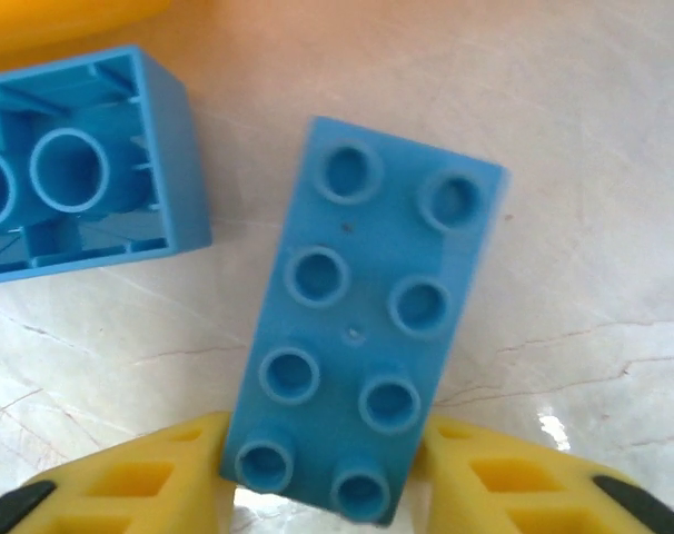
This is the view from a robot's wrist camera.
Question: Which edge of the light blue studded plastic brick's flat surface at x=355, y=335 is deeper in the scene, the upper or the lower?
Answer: lower

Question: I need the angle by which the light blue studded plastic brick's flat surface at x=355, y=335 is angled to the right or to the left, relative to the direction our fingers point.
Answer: 5 degrees left

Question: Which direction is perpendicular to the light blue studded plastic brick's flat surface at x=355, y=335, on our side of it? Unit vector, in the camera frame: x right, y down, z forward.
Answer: x=-0.04, y=0.17, z=-0.98

